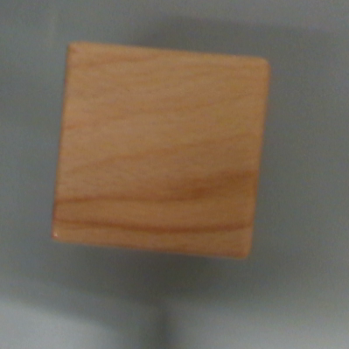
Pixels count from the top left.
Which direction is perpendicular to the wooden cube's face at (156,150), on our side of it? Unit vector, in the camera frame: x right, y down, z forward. [0.05, 0.01, -1.00]
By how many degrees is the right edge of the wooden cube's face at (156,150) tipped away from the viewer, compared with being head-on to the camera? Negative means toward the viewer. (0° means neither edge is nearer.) 1
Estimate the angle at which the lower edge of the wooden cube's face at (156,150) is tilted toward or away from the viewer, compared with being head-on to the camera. toward the viewer by 2°
